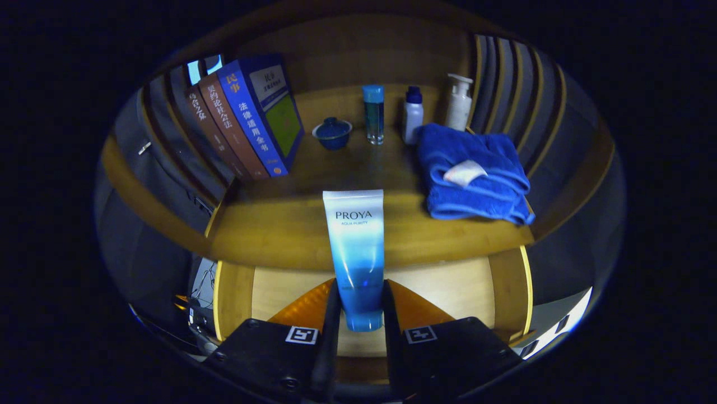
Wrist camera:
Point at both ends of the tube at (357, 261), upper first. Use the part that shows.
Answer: (352, 190) and (364, 332)
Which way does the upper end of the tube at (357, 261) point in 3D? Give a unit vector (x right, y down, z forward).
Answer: x=-0.06, y=-0.99, z=-0.09
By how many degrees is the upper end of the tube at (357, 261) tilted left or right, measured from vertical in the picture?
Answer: left by 5°
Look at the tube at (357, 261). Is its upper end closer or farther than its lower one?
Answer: closer
